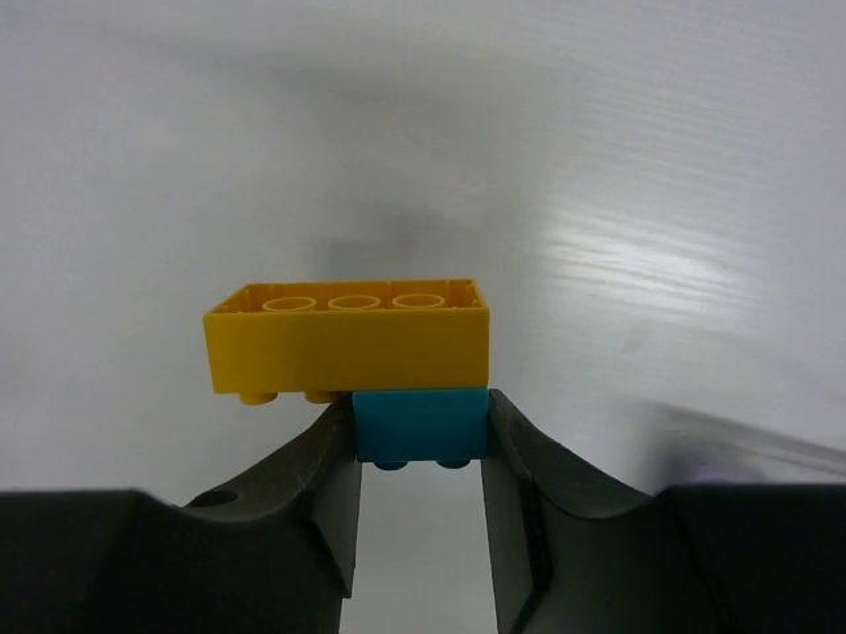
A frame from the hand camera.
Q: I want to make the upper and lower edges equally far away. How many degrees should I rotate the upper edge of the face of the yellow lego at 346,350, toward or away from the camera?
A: Turn it away from the camera by 18 degrees
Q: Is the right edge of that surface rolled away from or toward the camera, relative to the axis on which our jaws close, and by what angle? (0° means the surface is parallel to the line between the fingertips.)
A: 0 degrees
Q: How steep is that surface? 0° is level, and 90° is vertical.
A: 8 degrees
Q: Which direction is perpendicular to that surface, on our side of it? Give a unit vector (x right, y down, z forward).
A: [0.00, 0.25, -0.97]
